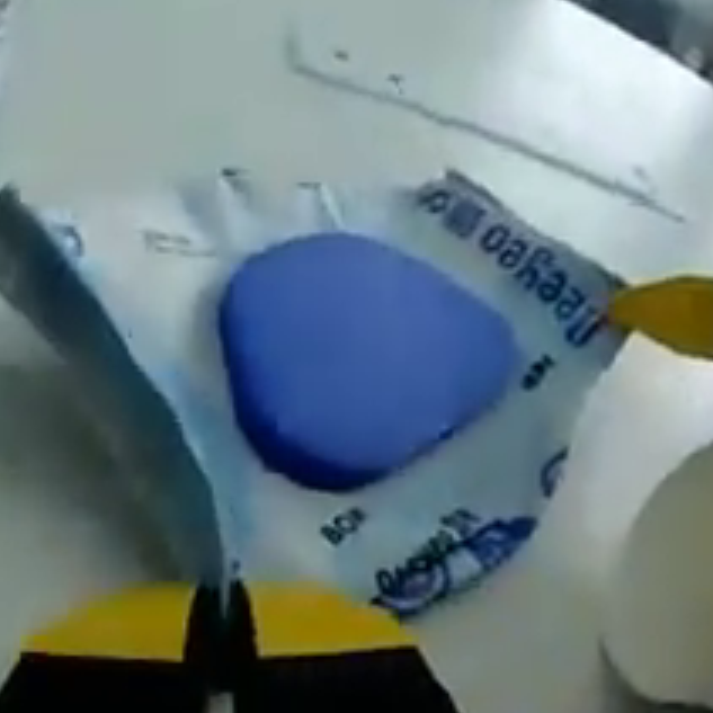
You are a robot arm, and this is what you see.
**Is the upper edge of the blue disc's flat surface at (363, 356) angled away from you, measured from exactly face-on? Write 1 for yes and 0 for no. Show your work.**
Normal (right, down, forward): [0.46, -0.55, -0.70]
Result: 1

